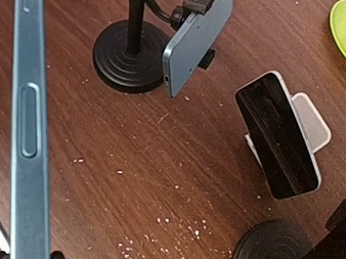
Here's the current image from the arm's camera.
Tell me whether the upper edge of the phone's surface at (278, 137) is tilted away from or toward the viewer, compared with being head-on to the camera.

toward

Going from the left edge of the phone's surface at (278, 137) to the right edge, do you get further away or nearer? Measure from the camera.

nearer

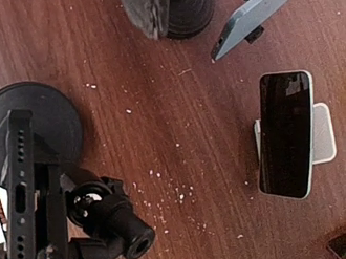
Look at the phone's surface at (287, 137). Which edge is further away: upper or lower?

lower

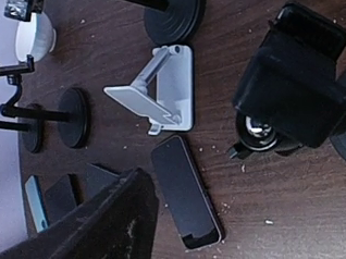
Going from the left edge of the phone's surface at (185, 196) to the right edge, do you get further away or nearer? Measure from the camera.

nearer

